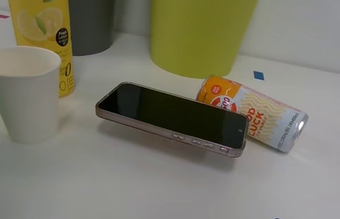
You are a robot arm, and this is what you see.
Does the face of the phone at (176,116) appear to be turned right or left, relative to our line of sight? right
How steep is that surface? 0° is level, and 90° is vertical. 1°
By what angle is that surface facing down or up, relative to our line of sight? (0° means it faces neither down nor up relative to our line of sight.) up by 59°
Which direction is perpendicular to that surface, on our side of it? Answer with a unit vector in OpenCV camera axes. x=0.14, y=-0.86, z=-0.50
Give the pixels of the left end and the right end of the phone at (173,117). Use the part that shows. (98,93) and (246,140)
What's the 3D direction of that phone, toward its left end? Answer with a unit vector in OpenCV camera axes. x=-0.93, y=-0.29, z=0.24
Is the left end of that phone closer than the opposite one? no
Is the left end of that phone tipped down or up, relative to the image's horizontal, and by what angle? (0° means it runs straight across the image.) up by 17°
